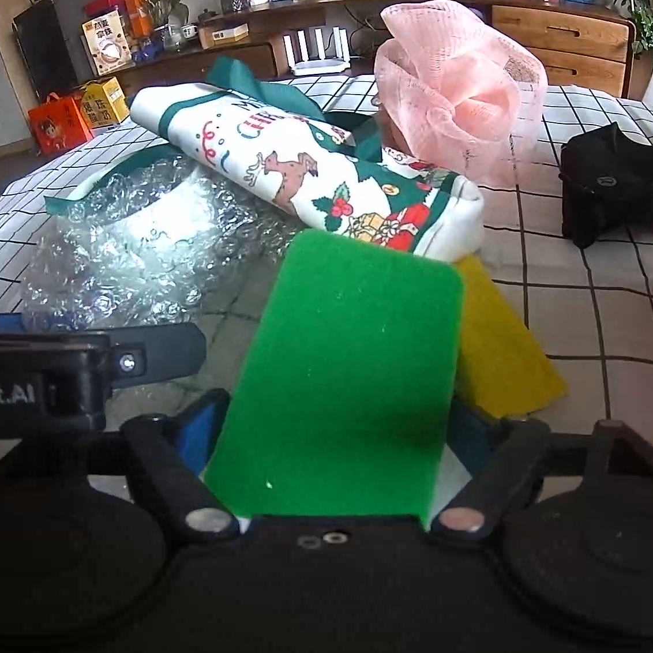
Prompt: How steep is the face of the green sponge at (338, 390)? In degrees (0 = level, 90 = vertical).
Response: 18 degrees.

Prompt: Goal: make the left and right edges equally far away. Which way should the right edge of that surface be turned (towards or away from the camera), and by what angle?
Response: Turn it 3 degrees towards the camera.

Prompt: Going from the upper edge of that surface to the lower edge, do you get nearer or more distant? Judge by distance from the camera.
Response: Nearer.

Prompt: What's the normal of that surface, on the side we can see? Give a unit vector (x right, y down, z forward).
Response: (0.03, -0.43, -0.90)

